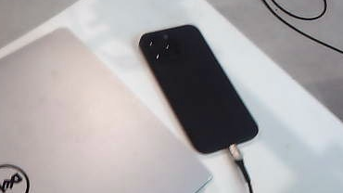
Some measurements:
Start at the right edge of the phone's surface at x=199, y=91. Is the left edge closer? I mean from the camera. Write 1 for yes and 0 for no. 1
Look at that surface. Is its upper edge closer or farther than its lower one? farther
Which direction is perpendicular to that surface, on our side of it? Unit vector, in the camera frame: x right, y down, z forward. [0.31, -0.56, -0.77]
